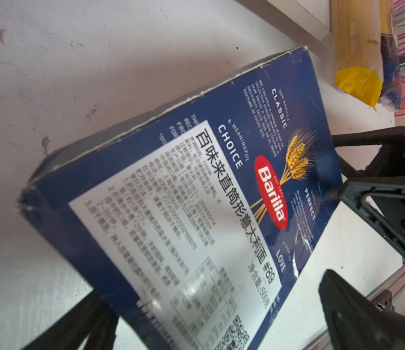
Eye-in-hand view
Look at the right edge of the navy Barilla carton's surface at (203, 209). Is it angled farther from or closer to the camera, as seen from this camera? Farther
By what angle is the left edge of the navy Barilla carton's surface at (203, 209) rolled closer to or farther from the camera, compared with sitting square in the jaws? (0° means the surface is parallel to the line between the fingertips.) 38 deg closer
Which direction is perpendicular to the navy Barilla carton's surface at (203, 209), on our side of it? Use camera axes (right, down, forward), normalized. [0.54, 0.00, -0.84]
